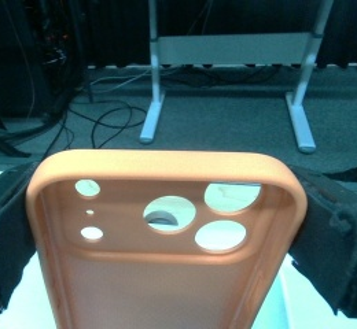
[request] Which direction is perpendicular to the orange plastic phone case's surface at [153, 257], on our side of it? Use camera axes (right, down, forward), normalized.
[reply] x=0.11, y=0.45, z=-0.89
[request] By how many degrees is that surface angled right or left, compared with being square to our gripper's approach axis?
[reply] left by 3 degrees
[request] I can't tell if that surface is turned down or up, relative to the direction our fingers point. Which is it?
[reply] down
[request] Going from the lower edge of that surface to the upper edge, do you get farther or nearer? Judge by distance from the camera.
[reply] nearer
